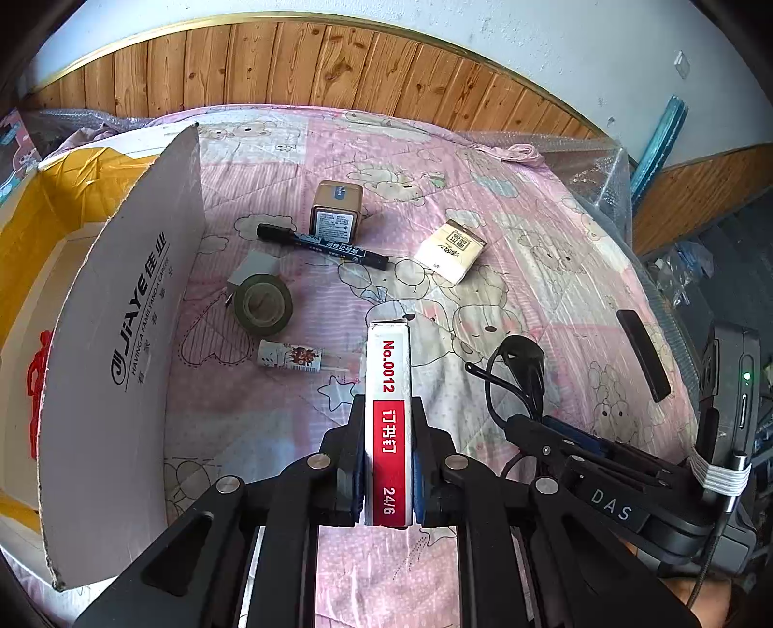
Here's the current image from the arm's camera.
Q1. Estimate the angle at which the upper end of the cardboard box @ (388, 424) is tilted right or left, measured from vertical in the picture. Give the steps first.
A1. Ends: upper (391, 320); lower (386, 526)
Result: 1° right

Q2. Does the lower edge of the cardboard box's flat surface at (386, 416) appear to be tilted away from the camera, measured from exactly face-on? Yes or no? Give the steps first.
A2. Normal (right, down, forward): (-0.04, -0.47, -0.88)
Result: No

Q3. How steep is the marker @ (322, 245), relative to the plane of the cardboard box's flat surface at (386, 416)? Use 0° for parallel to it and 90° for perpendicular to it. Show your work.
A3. Ends: left (256, 229); right (387, 263)
Axis, right to left (right, down, forward): (-0.95, -0.27, -0.13)
Other normal: (-0.04, -0.47, -0.88)
Result: 16°

